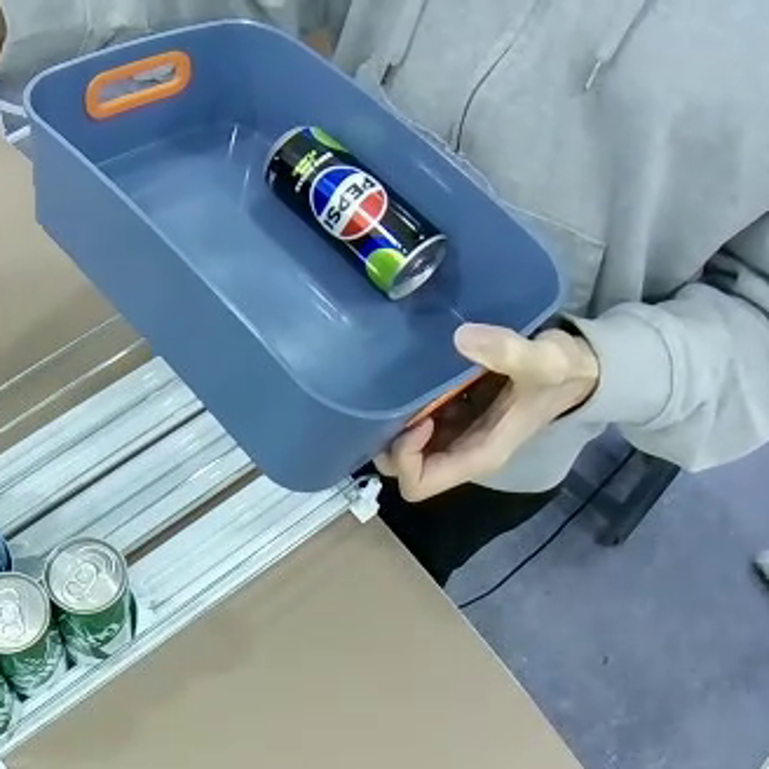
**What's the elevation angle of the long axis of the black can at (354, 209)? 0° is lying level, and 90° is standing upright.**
4°

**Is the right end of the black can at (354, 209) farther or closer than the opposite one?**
closer

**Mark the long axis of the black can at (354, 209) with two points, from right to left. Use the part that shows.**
(430, 277) and (276, 144)

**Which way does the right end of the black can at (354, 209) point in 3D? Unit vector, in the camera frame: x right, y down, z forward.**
x=0.69, y=0.70, z=-0.20

